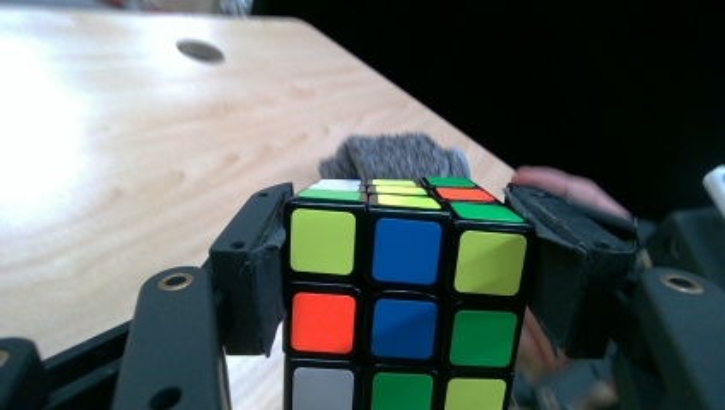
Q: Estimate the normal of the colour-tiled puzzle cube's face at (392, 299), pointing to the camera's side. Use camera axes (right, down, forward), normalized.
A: x=-0.06, y=0.16, z=-0.98
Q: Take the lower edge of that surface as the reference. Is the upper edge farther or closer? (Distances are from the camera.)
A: Closer
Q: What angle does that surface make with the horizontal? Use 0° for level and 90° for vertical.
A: 63°
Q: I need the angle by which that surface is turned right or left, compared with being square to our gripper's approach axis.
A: 4° left
